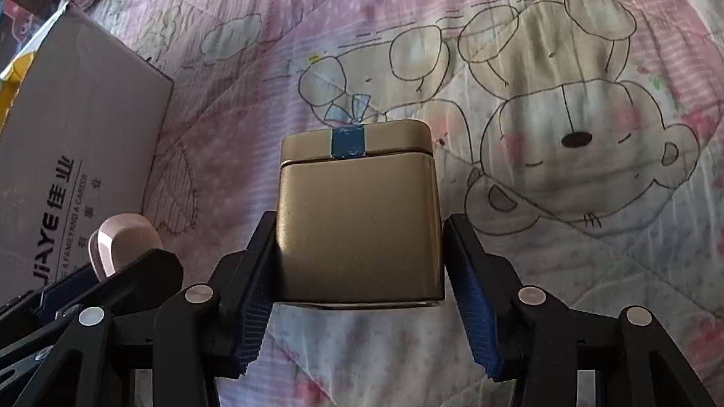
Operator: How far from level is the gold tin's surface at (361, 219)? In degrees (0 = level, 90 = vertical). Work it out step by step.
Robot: Normal (right, down, forward): x=-0.23, y=-0.25, z=-0.94
Up: x=-0.40, y=-0.25, z=-0.88
Result: 10 degrees
